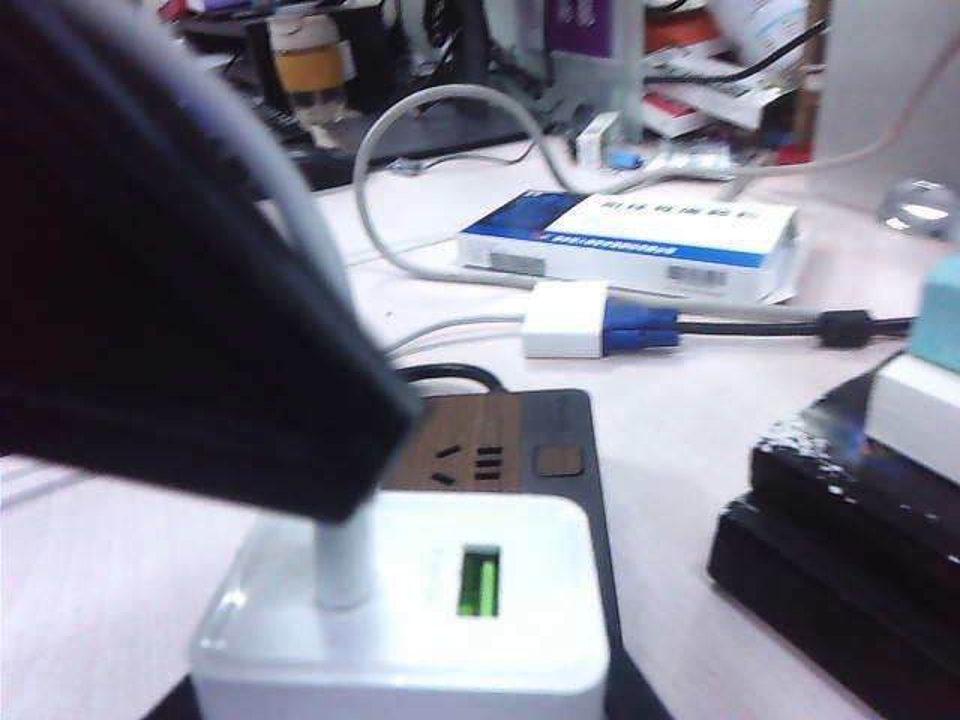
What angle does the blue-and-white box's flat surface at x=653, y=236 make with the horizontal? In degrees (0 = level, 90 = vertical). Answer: 1 deg
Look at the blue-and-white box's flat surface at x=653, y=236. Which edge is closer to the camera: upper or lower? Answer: Lower
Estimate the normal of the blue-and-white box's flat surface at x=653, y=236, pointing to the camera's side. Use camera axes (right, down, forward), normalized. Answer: (-0.11, -0.85, -0.52)
